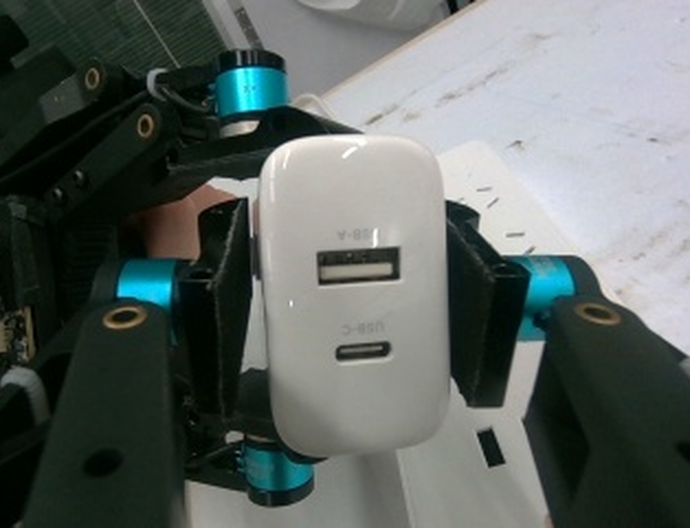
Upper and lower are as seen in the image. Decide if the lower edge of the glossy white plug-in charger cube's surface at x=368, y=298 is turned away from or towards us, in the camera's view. Away.
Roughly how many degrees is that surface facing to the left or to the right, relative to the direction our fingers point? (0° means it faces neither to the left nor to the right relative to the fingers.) Right by 6°.
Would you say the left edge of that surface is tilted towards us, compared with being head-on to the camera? Yes.
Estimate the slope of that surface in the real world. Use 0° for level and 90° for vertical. 66°.
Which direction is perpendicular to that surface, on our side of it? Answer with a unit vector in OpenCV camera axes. (0.21, 0.08, -0.97)
